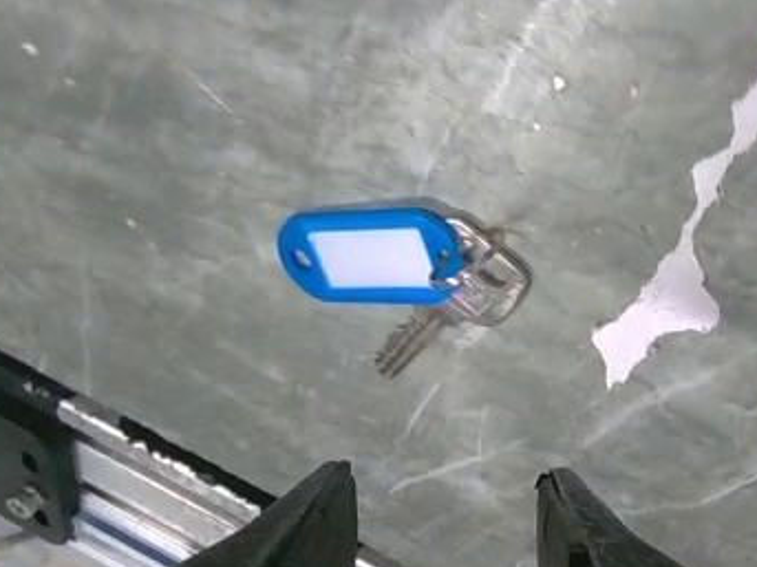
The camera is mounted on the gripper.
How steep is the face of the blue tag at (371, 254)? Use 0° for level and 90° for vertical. 3°
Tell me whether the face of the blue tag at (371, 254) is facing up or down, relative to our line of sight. Down
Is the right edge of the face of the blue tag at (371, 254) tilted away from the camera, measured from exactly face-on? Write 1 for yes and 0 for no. 0
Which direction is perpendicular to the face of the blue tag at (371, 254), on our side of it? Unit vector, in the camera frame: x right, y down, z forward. (-0.50, 0.52, -0.69)
